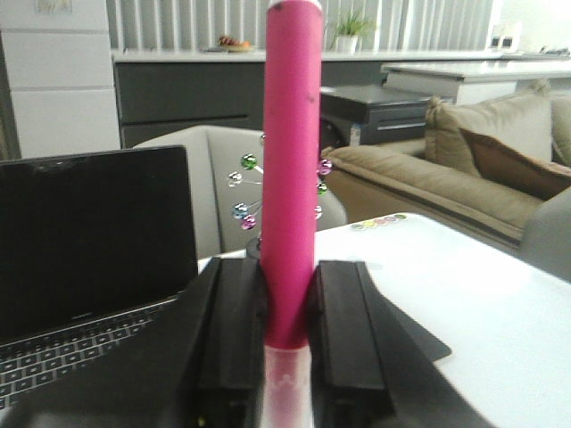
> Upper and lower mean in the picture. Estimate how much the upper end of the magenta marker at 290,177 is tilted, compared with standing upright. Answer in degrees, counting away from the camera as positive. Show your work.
Ends: upper 295,0; lower 285,349
Axis, lower to upper (right, down, forward): (0.03, -0.99, -0.13)
Up: (0.05, -0.91, -0.40)
Result: 16
